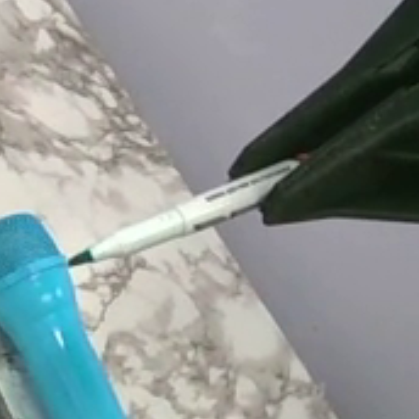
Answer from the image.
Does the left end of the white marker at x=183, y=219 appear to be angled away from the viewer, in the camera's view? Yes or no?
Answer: No
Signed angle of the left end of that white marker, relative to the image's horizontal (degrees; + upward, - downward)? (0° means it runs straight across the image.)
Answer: -23
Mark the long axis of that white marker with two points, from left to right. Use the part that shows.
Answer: x=70, y=266 and x=301, y=169
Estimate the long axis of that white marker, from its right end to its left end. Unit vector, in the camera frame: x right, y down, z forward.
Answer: [-0.83, 0.35, -0.44]
